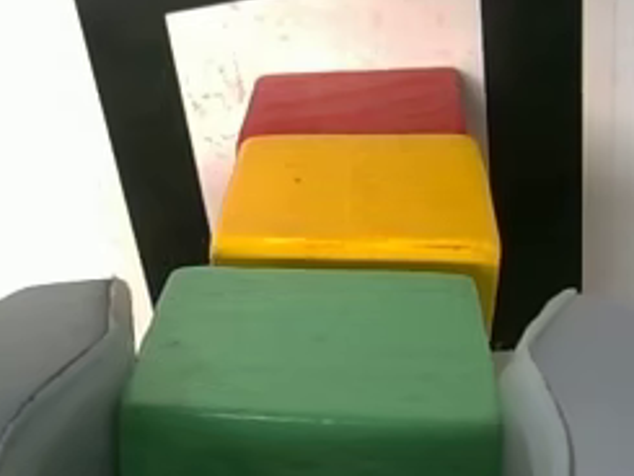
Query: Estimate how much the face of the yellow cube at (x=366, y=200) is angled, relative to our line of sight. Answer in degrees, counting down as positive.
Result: -66
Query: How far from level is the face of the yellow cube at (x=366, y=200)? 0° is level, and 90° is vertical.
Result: 89°.
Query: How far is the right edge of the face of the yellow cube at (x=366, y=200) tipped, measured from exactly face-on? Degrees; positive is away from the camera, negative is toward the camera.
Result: 4
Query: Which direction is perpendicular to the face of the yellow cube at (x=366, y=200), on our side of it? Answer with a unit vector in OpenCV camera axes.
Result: (0.01, -0.90, -0.43)
